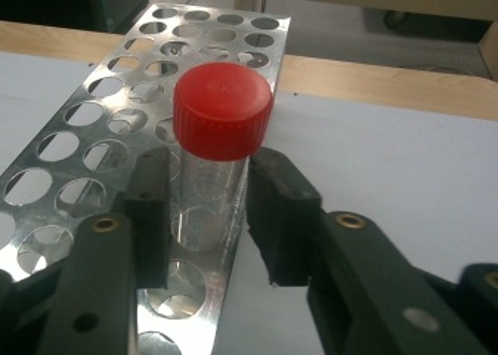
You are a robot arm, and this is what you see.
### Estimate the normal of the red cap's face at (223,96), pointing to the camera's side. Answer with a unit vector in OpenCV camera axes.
x=0.16, y=-0.55, z=-0.82

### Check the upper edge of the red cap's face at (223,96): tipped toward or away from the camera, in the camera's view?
away from the camera

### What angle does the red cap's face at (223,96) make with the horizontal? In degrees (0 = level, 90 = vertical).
7°

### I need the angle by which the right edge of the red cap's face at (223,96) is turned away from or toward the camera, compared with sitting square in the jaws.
0°

